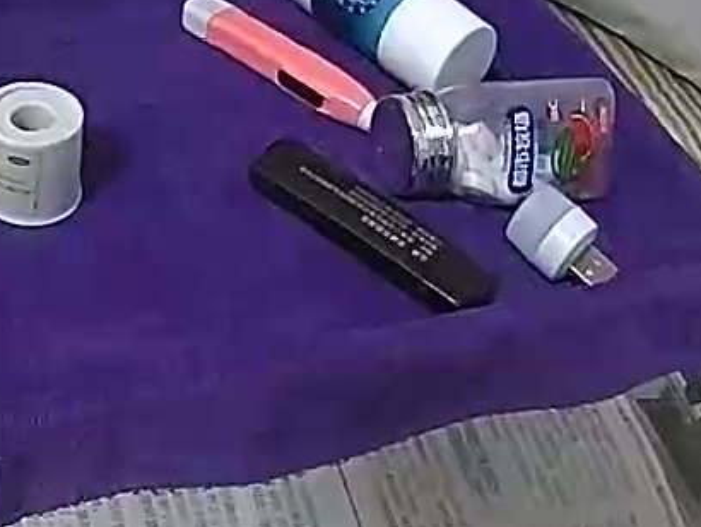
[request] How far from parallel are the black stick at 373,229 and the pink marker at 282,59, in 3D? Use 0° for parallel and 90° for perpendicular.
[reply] 1°
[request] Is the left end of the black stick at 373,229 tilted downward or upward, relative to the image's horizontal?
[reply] upward
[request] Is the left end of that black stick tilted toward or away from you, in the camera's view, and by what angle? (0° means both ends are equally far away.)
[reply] away from me by 14°
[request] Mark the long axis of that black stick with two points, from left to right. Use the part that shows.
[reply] 260,152 and 483,310
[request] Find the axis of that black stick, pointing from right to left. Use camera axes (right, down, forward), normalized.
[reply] (-0.79, -0.56, 0.24)
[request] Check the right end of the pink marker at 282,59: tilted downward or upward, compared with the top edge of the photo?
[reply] downward
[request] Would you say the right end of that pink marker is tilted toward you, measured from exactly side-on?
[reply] yes
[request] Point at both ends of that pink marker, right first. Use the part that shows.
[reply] 378,118 and 185,4
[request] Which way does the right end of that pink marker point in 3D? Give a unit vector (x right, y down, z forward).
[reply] (0.79, 0.55, -0.26)
